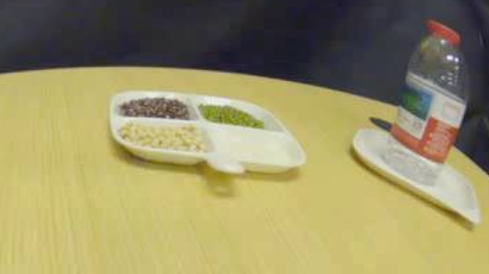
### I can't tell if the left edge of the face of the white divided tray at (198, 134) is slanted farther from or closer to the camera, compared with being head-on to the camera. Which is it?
closer

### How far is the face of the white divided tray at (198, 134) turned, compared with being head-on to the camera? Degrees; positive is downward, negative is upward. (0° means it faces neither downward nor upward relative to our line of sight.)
-66

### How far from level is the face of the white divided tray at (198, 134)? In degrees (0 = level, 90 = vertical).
1 deg

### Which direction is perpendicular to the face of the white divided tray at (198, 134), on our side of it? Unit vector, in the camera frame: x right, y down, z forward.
[0.20, -0.90, -0.39]

